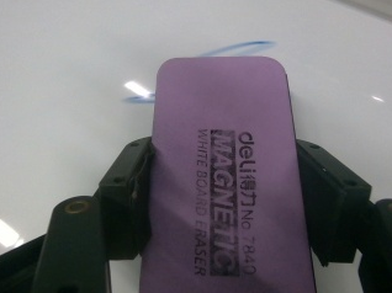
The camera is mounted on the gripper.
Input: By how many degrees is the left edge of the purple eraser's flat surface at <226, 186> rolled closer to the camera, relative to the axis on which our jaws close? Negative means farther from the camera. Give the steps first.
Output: Normal (right, down, forward): (-0.05, -0.32, -0.95)
Line between the fingertips: (1.00, 0.01, 0.01)
Result: -4
